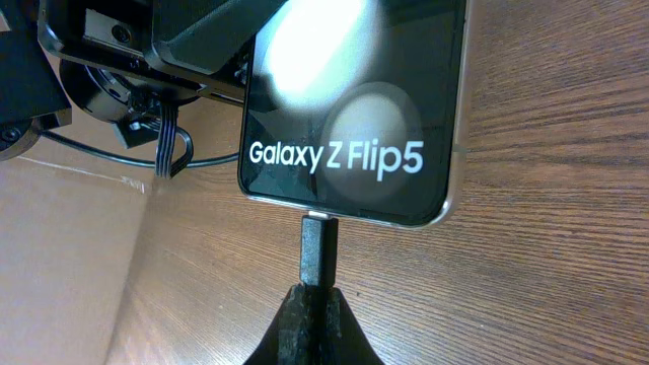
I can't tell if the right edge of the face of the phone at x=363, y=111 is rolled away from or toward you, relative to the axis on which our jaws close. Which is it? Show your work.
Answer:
Normal (right, down, forward): (-0.58, -0.07, -0.81)
Line between the fingertips: (1.00, 0.01, 0.00)
Result: Toward.
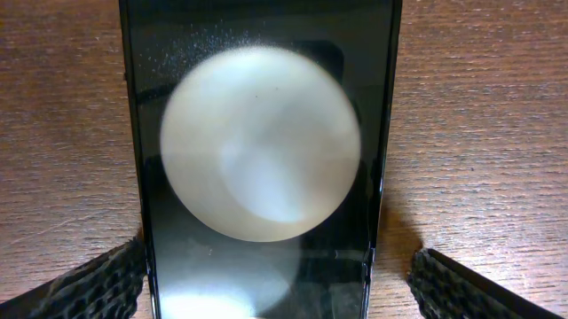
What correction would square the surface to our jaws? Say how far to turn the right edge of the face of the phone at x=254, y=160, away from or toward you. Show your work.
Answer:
Normal (right, down, forward): (0.01, 0.23, -0.97)
Line between the fingertips: (1.00, 0.01, 0.00)
Result: Turn it 1 degree toward me.
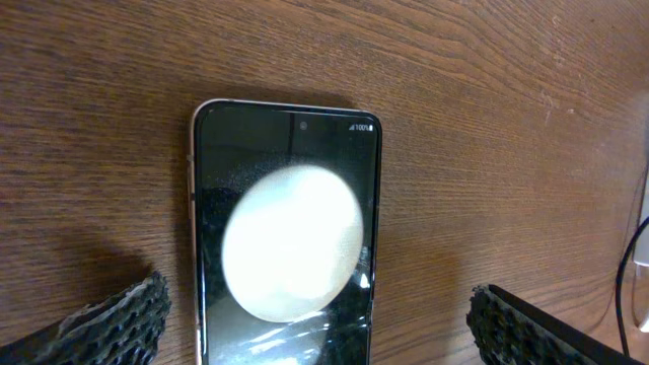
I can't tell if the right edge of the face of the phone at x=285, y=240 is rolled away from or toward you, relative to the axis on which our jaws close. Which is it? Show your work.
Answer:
Normal (right, down, forward): (0.54, 0.12, -0.83)
Line between the fingertips: (1.00, 0.01, 0.00)
Result: Away.
